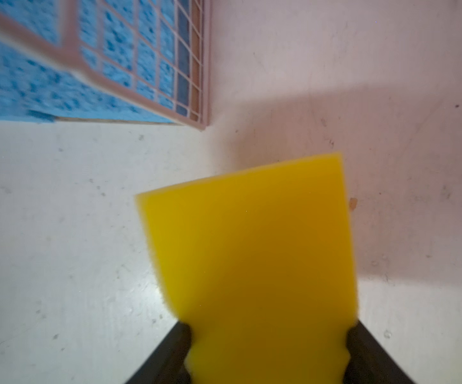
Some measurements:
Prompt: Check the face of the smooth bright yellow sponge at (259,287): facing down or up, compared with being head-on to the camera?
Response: Down

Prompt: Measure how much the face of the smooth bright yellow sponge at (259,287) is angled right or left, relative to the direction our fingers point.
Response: Left by 2 deg

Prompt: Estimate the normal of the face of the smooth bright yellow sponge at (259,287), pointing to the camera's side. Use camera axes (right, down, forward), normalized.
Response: x=-0.17, y=0.12, z=-0.98

